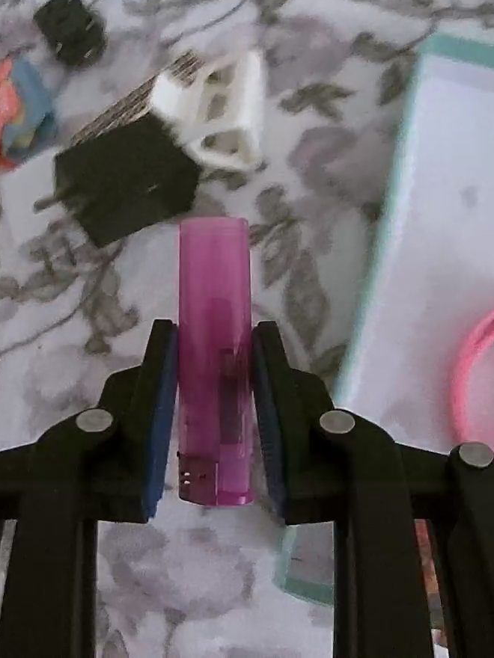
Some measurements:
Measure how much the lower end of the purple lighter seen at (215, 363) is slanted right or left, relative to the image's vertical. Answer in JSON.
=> {"direction": "right", "degrees": 1}
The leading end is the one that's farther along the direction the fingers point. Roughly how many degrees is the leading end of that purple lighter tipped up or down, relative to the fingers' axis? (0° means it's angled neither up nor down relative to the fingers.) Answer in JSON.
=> {"direction": "up", "degrees": 62}
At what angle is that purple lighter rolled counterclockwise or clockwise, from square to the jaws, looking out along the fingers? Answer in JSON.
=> {"direction": "counterclockwise", "degrees": 1}
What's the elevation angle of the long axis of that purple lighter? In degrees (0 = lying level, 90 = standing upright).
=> 10°
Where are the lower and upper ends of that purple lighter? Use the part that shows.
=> (217, 507) and (213, 217)
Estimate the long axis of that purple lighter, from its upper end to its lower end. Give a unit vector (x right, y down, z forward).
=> [0.02, 1.00, 0.03]
